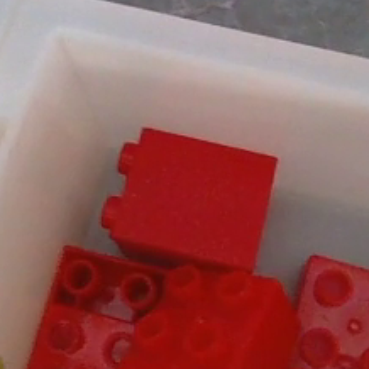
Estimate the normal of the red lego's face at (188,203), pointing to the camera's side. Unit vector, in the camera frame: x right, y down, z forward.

[-0.04, -0.28, -0.96]

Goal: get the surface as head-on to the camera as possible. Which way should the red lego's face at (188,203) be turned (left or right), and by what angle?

turn it 2° right

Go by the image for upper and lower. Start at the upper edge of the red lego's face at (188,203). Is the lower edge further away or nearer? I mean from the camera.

nearer

